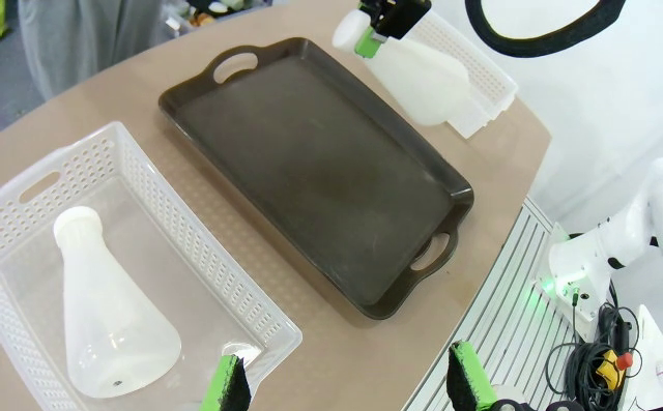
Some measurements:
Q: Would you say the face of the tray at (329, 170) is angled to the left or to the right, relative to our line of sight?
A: right
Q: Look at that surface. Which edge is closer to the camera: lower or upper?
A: lower
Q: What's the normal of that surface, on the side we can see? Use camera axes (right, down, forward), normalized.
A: [0.35, -0.47, -0.81]
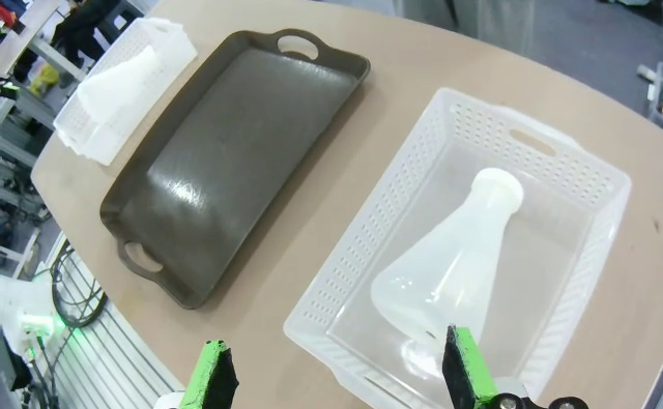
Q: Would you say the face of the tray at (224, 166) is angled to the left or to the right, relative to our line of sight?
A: left
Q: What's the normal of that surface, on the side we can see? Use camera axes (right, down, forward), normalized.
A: [-0.28, -0.39, -0.88]
